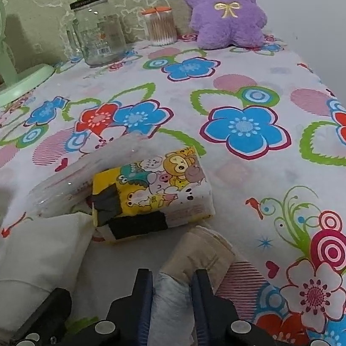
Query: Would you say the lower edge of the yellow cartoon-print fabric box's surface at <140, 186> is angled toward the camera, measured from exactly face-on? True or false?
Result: True
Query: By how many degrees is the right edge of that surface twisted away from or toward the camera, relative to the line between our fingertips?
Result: 10 degrees toward
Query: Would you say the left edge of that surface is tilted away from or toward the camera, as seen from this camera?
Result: Away
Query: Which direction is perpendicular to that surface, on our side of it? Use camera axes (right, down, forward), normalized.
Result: [-0.17, -0.71, -0.69]
